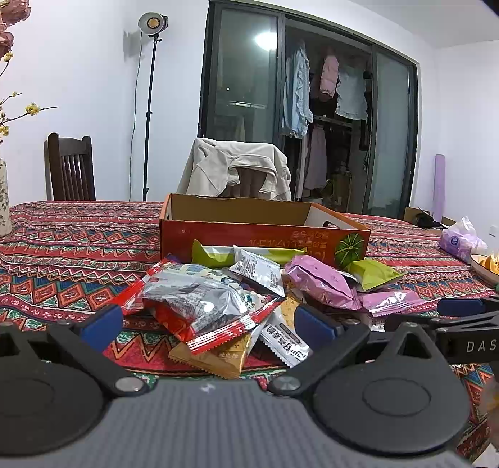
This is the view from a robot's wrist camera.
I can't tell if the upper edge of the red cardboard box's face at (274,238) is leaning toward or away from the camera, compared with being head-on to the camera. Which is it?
toward the camera
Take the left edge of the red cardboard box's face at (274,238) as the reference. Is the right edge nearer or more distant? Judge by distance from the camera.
more distant
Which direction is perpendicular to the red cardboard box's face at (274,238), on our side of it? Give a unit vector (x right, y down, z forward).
(0.23, 0.34, -0.91)
